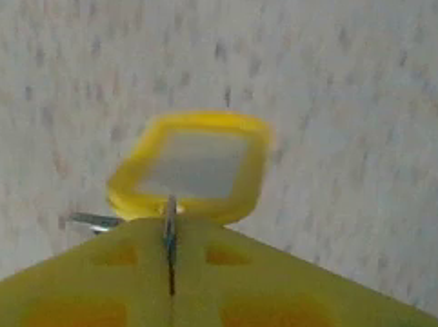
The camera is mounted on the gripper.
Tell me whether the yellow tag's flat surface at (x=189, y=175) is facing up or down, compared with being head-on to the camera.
up
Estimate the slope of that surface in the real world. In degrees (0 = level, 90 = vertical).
75°
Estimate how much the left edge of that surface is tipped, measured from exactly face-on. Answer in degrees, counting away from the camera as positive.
-1
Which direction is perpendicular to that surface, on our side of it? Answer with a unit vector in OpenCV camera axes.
x=0.03, y=-0.86, z=-0.50
